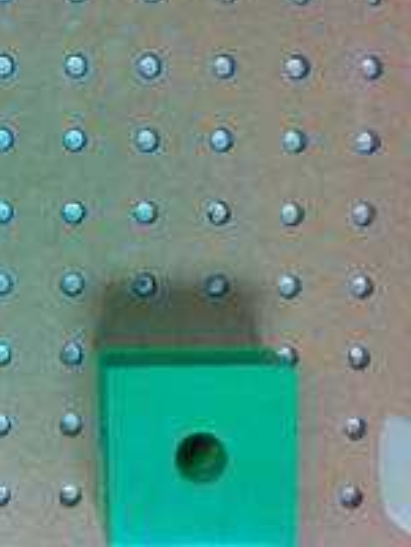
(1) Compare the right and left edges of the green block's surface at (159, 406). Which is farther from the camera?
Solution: right
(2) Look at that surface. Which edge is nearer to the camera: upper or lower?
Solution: upper
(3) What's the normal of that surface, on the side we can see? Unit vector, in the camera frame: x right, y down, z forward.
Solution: (0.27, 0.14, -0.95)
